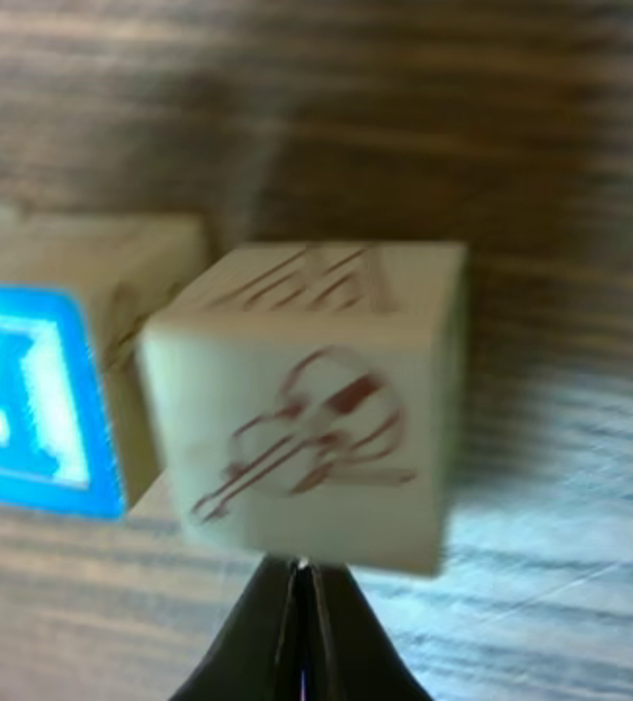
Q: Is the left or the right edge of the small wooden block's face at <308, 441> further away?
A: the left edge
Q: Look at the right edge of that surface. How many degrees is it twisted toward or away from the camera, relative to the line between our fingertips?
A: toward the camera by 12 degrees
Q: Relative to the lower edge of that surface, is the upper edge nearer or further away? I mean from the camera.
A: nearer
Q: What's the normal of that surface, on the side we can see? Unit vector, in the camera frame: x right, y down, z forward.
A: x=-0.19, y=0.38, z=-0.91
